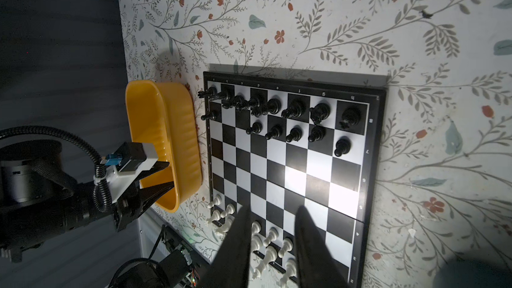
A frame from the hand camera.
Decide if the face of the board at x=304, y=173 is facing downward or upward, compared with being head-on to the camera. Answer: down
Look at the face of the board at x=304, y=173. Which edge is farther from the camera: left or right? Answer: left
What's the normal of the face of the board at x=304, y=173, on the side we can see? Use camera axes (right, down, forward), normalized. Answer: (-0.63, 0.31, -0.71)
